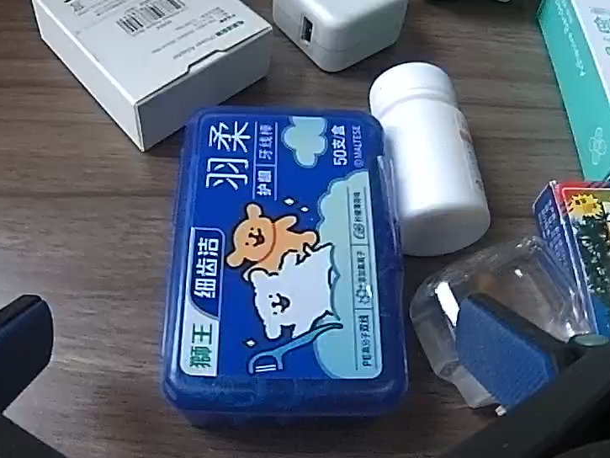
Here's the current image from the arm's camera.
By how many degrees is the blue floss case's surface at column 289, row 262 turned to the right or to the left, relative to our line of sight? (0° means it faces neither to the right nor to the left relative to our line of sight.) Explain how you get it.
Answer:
Normal (right, down, forward): (0.09, -0.47, -0.88)
Result: 4° right
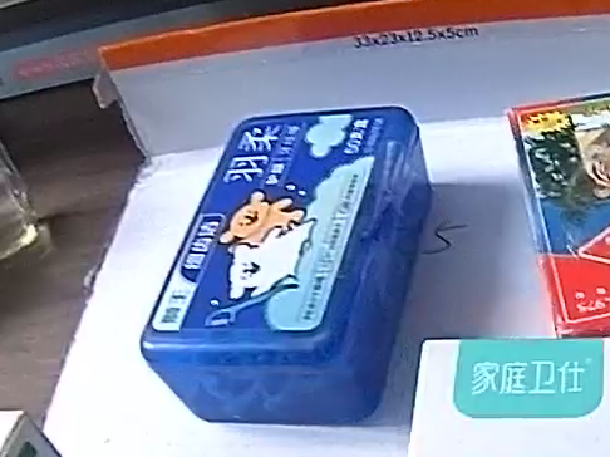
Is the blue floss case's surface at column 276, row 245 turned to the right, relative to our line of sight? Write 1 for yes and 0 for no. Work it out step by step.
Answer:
Normal (right, down, forward): (-0.32, -0.68, -0.66)
Result: 0
